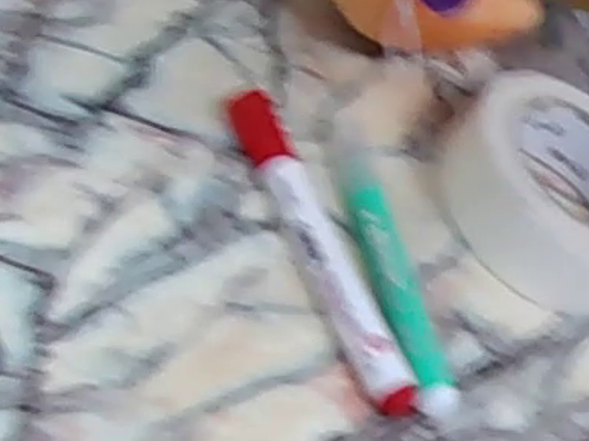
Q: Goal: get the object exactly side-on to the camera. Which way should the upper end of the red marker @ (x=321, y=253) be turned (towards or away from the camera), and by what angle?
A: Turn it towards the camera by 25°
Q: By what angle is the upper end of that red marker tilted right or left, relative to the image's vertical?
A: Left by 26°
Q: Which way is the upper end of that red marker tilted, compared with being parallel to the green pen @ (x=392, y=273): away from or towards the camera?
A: Towards
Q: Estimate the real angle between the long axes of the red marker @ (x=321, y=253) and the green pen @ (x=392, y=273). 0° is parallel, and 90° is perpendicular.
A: 13°
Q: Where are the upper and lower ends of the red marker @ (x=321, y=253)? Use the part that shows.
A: (x=245, y=91) and (x=404, y=415)
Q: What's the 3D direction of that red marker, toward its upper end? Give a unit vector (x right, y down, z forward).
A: [-0.41, -0.80, 0.45]
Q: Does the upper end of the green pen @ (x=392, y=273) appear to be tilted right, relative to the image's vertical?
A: No
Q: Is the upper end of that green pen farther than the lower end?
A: Yes
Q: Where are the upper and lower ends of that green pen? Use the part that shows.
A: (x=339, y=128) and (x=450, y=418)
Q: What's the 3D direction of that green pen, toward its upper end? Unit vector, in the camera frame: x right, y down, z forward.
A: [-0.26, -0.75, 0.61]
